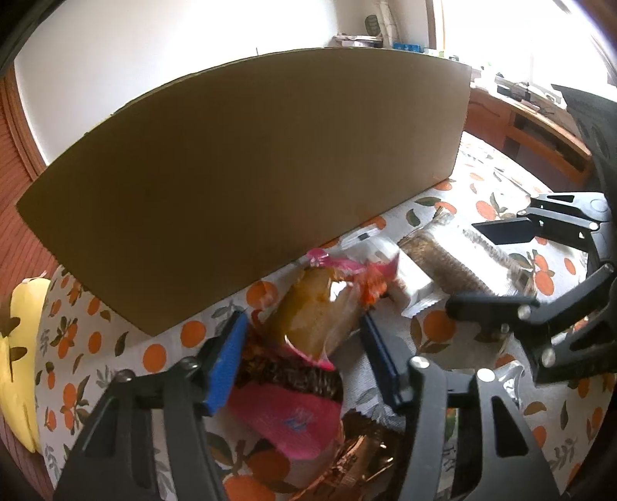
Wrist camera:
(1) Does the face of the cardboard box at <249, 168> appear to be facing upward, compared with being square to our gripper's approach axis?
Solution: No.
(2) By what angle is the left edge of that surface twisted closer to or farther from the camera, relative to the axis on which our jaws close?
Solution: 31 degrees closer.
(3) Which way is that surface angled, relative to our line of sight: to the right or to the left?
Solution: Right.
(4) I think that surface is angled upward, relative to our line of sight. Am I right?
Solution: No.
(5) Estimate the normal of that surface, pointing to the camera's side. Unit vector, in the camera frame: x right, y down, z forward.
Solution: x=0.53, y=0.65, z=-0.55
